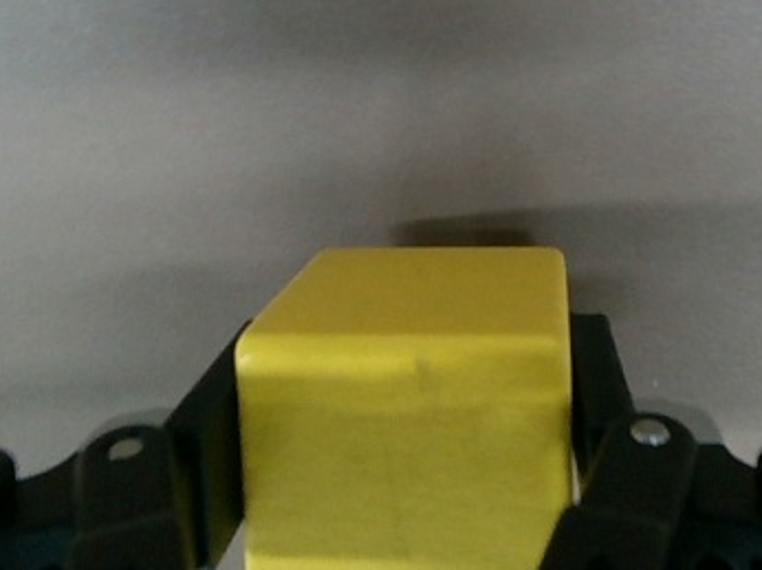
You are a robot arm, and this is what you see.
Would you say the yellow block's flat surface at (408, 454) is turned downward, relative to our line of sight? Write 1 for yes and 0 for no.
1
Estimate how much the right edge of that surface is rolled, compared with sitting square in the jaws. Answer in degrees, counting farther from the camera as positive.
-3
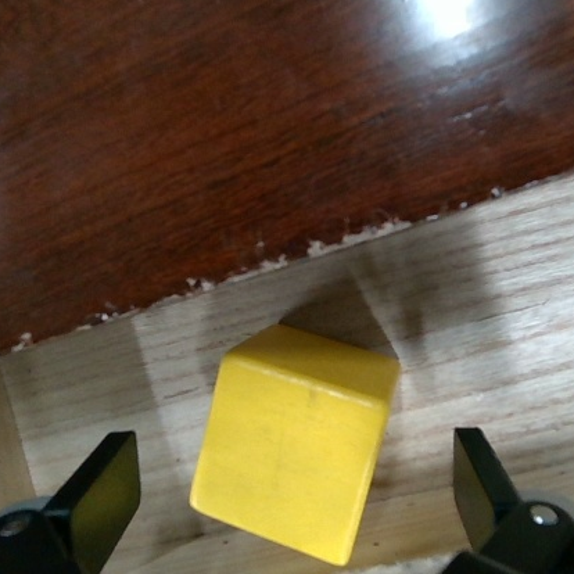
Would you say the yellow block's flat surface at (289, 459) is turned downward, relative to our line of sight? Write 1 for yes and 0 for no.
1
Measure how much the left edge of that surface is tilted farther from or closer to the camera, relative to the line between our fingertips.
12 deg farther
